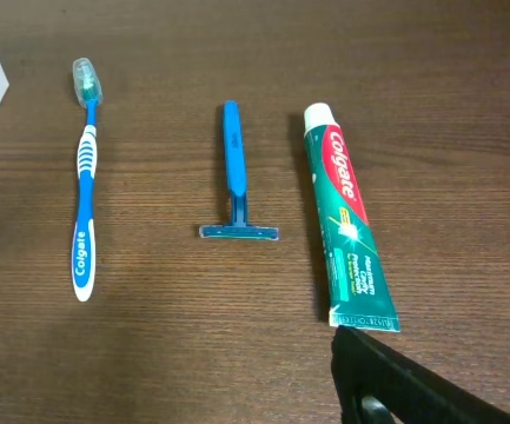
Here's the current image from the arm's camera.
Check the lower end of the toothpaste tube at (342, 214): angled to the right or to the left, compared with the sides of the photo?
To the right.
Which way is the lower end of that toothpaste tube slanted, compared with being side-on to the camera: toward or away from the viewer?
Toward the viewer.
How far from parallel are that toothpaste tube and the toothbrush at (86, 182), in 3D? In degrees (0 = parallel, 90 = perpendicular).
8°.
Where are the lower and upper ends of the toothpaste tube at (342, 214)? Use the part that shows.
(368, 333) and (316, 103)
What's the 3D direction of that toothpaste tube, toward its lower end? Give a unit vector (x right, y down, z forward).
x=0.09, y=0.88, z=-0.47
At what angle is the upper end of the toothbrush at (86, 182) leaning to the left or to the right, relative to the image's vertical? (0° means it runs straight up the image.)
To the right by 3°.
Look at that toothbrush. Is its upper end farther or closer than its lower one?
Farther.
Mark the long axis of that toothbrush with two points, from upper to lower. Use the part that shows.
(92, 58) and (81, 300)
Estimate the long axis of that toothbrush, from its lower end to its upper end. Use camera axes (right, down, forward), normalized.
x=-0.20, y=-0.83, z=0.52
